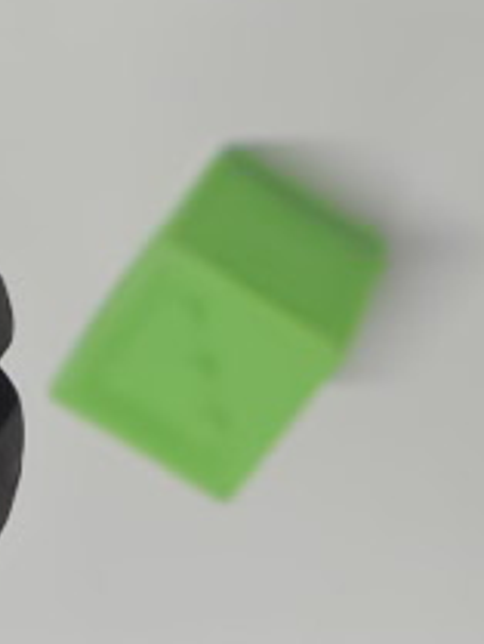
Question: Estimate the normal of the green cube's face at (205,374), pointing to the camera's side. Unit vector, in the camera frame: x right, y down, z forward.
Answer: [-0.25, 0.60, -0.76]

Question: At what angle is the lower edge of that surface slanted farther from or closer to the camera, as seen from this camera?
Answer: 40° farther

